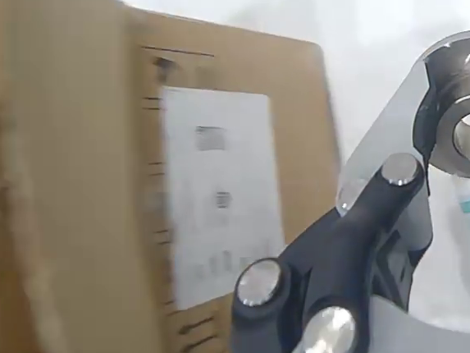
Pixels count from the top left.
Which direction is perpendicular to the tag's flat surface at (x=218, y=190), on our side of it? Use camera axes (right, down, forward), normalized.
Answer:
(0.62, -0.14, -0.77)
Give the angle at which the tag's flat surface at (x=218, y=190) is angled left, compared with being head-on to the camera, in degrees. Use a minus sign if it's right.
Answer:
-37
